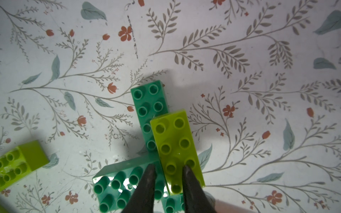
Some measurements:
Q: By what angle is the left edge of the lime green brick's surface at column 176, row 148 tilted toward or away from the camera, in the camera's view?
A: toward the camera by 3 degrees
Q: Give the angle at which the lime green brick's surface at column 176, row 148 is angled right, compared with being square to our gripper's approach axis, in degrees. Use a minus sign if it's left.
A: 0
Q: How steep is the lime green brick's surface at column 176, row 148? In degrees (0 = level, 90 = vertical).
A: 5 degrees
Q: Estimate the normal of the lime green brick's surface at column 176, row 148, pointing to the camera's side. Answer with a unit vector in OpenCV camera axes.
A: x=0.01, y=0.01, z=-1.00
